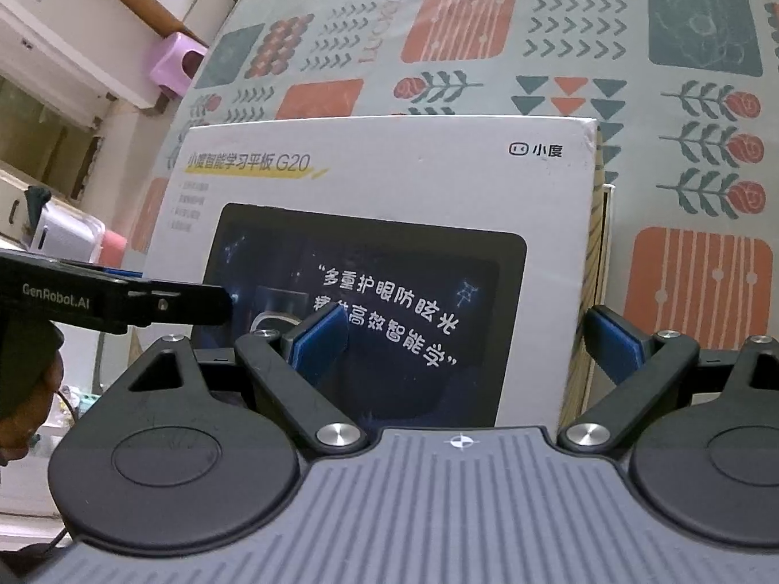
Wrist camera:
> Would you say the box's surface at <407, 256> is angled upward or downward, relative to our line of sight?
upward
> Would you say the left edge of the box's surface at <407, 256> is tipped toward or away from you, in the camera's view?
away from me
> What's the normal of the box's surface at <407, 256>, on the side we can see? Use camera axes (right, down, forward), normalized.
x=-0.48, y=-0.10, z=-0.87
